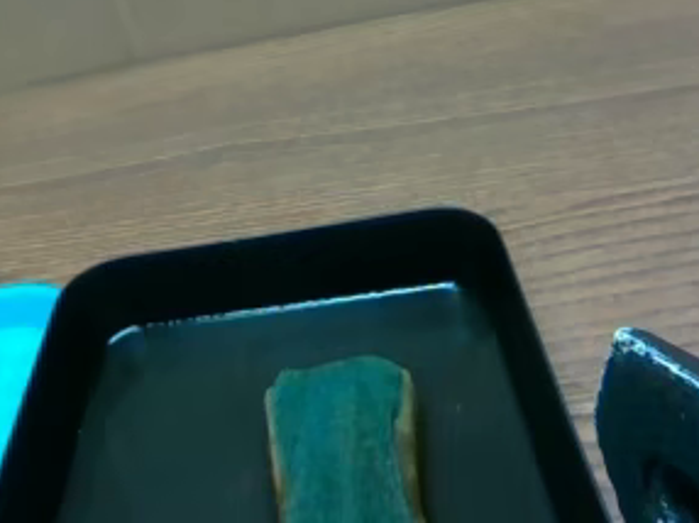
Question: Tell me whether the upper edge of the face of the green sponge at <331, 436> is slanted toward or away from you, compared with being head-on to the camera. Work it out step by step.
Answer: Normal (right, down, forward): x=-0.13, y=-0.67, z=-0.73
Result: Away.

